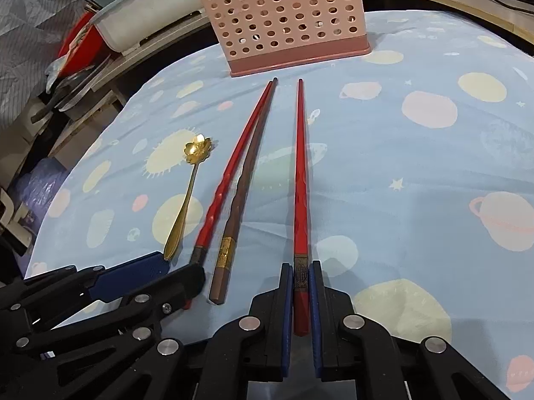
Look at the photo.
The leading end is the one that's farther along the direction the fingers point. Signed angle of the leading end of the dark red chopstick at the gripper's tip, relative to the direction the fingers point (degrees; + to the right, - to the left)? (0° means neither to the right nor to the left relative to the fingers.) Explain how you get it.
Ends: upper (300, 79); lower (300, 335)
Axis, lower to upper (right, down, forward): [0.08, -0.77, 0.64]
Fingers: [0.13, -0.23, 0.96]
Result: 0
